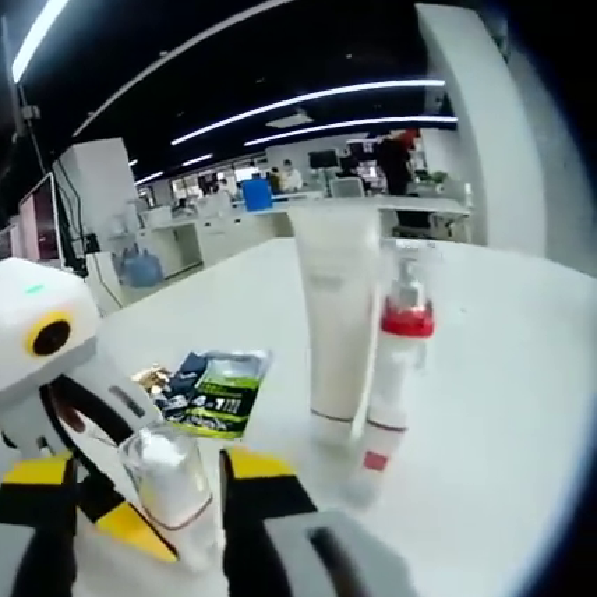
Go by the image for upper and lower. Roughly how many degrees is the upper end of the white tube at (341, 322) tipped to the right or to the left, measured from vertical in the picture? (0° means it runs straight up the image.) right by 2°
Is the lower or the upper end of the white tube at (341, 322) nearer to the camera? upper
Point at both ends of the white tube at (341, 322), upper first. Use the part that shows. (334, 203) and (327, 442)
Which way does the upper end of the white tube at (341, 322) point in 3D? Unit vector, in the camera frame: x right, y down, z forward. [-0.05, -0.95, -0.32]
